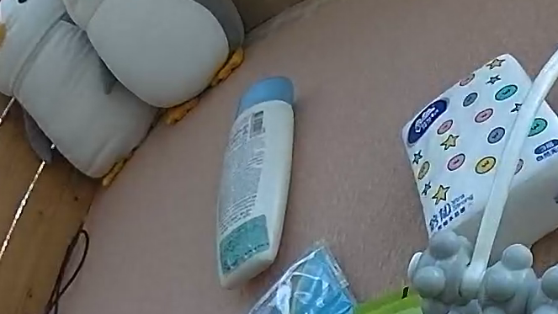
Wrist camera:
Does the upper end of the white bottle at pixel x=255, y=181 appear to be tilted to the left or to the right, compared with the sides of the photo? to the right
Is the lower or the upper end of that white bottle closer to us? the lower end
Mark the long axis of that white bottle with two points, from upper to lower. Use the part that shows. x=275, y=76 and x=244, y=288
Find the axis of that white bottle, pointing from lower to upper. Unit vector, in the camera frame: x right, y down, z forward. (0.07, -0.72, 0.69)
